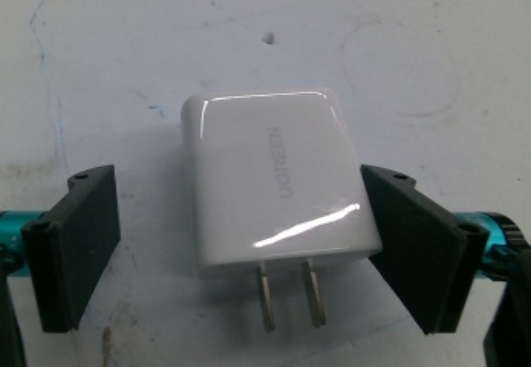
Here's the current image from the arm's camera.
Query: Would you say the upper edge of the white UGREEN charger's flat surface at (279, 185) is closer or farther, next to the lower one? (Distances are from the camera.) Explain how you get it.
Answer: Normal (right, down, forward): (0.22, -0.38, -0.90)
Result: farther
